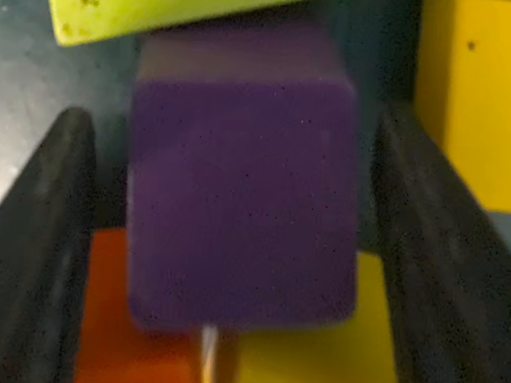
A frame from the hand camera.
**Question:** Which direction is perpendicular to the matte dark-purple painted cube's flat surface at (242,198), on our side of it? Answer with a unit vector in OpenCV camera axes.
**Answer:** (0.10, 0.47, -0.88)

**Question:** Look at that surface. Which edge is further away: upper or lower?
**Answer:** the lower edge

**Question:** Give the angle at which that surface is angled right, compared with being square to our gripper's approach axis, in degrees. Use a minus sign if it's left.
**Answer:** 4

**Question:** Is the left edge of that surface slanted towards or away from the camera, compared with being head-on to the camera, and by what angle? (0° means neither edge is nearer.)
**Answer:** towards the camera by 5 degrees

